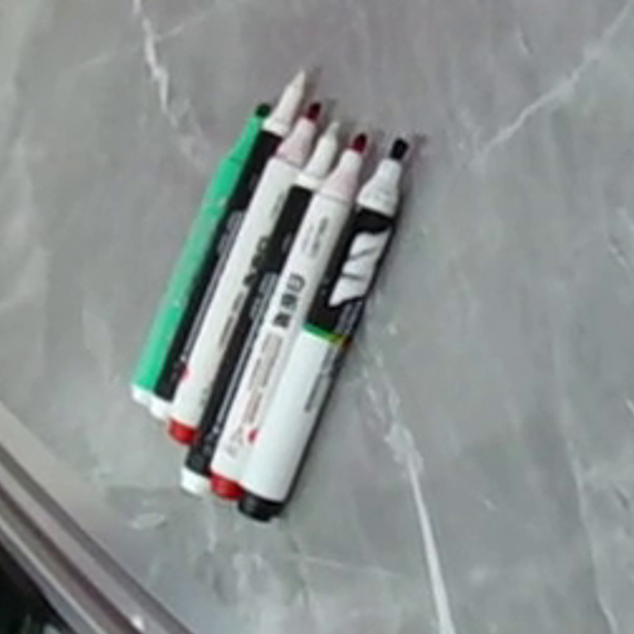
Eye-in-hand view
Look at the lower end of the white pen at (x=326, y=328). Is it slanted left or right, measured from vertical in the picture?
Left
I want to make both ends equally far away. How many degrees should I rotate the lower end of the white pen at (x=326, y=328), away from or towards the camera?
Turn it towards the camera by 4 degrees
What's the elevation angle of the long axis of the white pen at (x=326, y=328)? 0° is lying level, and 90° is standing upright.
1 degree
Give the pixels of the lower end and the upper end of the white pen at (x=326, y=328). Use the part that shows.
(x=252, y=517) and (x=406, y=140)
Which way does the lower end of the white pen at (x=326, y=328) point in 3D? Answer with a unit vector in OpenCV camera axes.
x=-0.38, y=0.92, z=0.07
